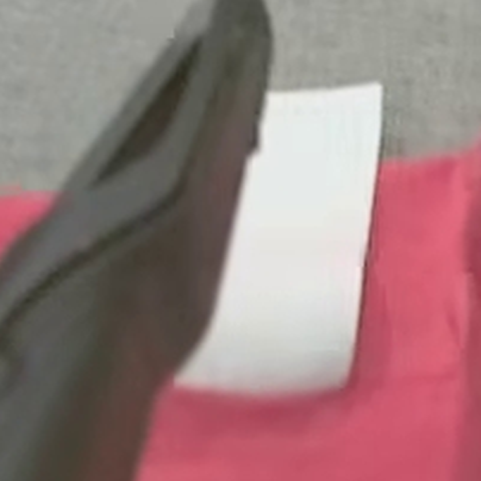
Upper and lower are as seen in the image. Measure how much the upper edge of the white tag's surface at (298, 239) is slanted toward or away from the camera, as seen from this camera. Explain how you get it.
Normal (right, down, forward): (-0.07, -0.69, -0.72)
Result: 44° away from the camera
